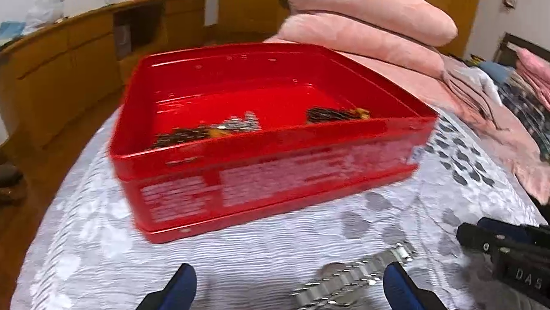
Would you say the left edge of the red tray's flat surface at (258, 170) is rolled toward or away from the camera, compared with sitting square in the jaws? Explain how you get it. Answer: Normal (right, down, forward): x=0.36, y=0.56, z=-0.75
Line between the fingertips: x=1.00, y=0.00, z=-0.05
Result: Toward
